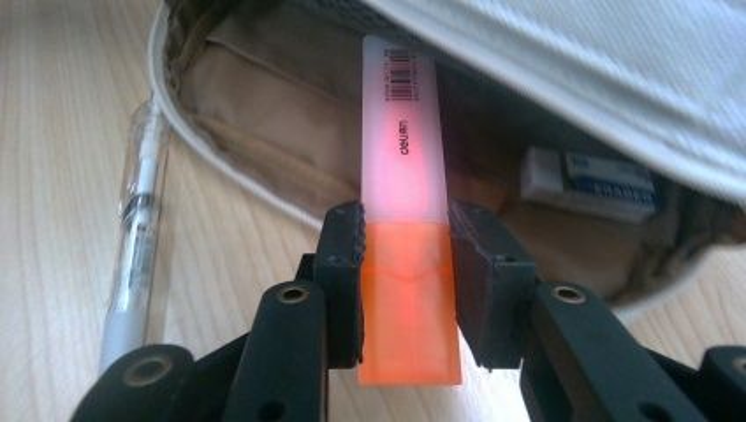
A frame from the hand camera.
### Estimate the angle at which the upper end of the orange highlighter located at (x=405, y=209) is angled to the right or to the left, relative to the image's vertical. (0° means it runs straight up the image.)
to the left by 2 deg

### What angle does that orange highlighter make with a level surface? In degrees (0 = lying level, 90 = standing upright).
4 deg

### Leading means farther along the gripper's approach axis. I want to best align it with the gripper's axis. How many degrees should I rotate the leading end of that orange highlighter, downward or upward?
turn it downward by 45 deg

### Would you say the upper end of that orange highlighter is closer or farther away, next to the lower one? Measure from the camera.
farther away

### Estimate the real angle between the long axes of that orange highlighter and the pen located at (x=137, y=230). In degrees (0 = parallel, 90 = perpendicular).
9 deg

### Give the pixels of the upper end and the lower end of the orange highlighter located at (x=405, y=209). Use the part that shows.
(x=400, y=33) and (x=410, y=384)

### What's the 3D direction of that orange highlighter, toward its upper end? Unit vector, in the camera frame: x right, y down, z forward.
(0.01, -0.89, 0.45)

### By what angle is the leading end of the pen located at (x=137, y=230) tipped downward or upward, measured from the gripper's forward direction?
upward by 48 deg

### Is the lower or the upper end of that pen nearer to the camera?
the lower end

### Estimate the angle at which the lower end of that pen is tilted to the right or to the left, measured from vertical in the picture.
to the left by 6 deg

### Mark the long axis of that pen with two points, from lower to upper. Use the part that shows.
(x=122, y=369) and (x=152, y=98)

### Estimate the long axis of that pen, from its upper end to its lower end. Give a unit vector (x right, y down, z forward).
(0.14, 0.91, -0.39)

